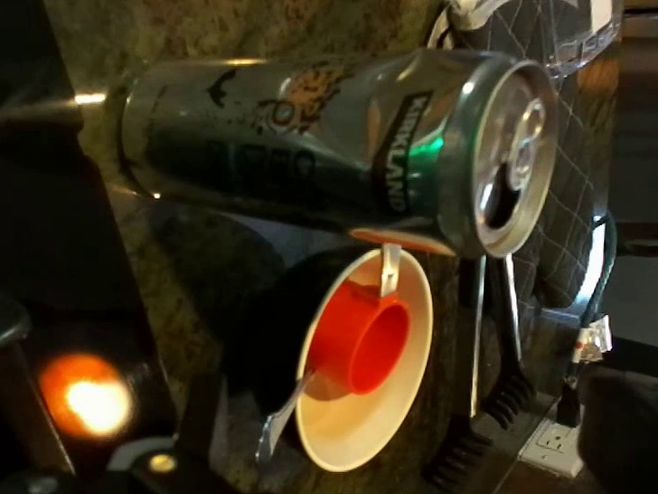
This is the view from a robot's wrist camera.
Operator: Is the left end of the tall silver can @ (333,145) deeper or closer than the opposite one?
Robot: deeper
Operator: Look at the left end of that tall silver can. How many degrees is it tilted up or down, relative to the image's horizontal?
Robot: 7° up
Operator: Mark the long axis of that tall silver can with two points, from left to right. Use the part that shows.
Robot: (119,120) and (553,170)
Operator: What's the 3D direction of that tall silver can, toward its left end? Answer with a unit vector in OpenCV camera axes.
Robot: x=-0.80, y=-0.19, z=0.57
